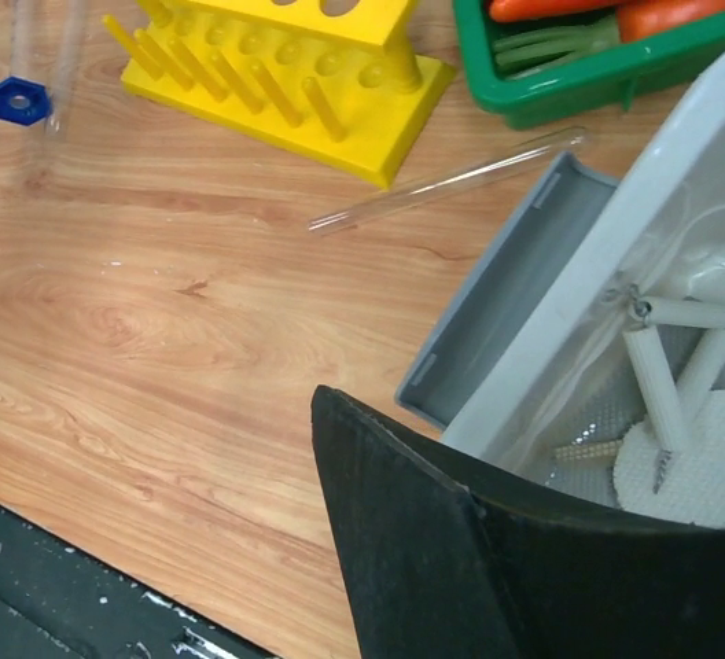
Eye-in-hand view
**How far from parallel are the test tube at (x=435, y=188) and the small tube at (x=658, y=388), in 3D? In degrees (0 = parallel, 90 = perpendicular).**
87°

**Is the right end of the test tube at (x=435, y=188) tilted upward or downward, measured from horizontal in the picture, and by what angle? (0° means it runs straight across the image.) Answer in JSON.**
{"direction": "up", "degrees": 19}

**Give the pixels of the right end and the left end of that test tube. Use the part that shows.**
(x=589, y=136) and (x=309, y=230)

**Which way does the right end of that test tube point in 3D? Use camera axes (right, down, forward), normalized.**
x=0.95, y=-0.25, z=-0.17

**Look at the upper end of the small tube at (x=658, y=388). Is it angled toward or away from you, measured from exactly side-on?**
toward

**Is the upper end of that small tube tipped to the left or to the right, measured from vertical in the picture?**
left

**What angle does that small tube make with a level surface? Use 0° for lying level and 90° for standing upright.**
34°

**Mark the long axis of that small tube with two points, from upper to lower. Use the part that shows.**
(x=639, y=328) and (x=678, y=450)

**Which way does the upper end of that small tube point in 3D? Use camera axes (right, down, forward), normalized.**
x=-0.35, y=-0.87, z=-0.35

